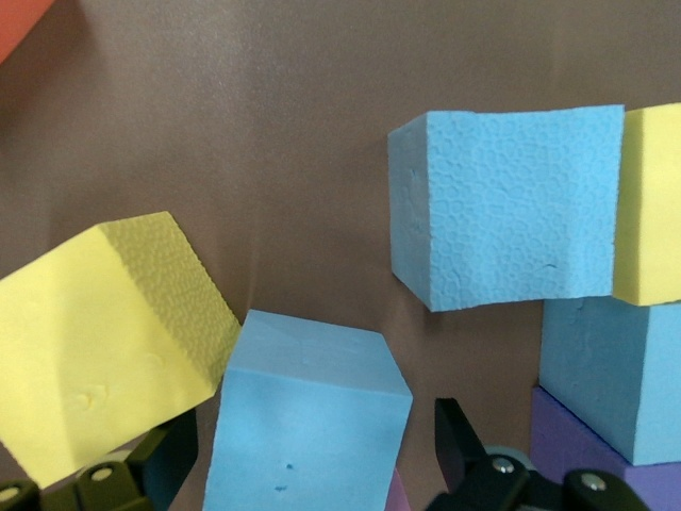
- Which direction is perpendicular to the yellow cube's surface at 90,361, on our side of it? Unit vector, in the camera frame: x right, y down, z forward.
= [0.08, 0.18, -0.98]
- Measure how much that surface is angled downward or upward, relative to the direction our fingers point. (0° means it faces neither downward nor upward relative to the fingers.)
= 4 degrees down
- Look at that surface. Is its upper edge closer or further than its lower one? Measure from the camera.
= closer
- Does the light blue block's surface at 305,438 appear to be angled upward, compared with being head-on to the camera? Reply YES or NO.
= NO
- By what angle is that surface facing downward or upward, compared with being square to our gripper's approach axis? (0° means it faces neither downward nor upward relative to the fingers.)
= 4 degrees down
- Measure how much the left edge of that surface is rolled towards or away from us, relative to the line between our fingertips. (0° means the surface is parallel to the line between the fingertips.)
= 4 degrees towards
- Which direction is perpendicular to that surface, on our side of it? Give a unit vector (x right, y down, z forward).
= [0.07, 0.18, -0.98]
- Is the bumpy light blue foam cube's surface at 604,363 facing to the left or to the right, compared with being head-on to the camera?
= left
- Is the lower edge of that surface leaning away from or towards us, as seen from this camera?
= away
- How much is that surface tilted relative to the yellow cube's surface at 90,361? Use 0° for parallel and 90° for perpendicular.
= 86 degrees
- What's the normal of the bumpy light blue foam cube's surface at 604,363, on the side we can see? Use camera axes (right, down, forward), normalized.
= [-0.98, 0.11, -0.14]
